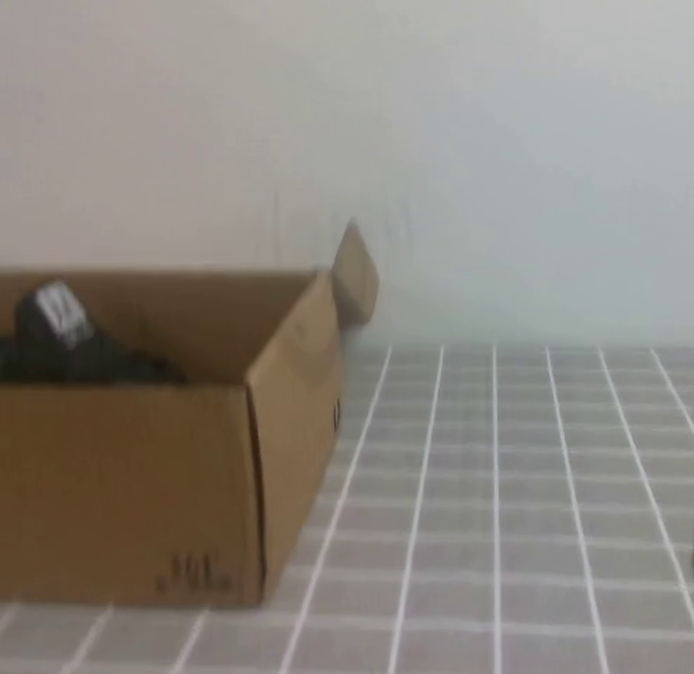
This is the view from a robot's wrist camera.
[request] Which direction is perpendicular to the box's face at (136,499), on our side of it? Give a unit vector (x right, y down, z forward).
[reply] (-0.16, 0.39, -0.91)
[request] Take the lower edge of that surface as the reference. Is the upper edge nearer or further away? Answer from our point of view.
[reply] nearer
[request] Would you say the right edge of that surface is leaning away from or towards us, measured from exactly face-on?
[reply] towards us
